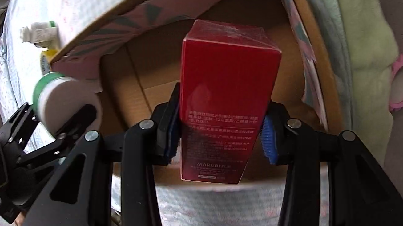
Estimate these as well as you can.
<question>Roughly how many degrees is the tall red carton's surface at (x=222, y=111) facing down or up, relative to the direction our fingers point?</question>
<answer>0°</answer>
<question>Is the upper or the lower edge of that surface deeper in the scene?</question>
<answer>Lower</answer>
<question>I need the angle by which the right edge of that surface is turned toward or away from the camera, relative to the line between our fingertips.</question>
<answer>Toward by 1°</answer>
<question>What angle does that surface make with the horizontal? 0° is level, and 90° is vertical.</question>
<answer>18°</answer>
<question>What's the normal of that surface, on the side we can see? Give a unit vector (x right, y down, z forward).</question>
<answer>(-0.10, 0.59, -0.80)</answer>
